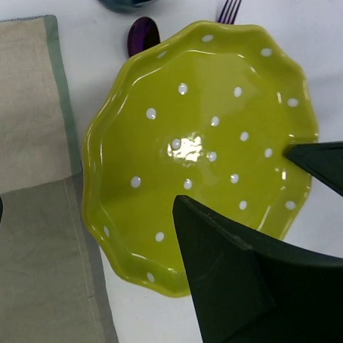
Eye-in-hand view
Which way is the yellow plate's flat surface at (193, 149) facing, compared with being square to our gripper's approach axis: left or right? Right.
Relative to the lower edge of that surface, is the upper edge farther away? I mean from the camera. Nope.
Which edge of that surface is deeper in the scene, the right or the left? Right.
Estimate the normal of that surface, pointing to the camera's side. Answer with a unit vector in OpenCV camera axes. (0.52, 0.24, -0.82)
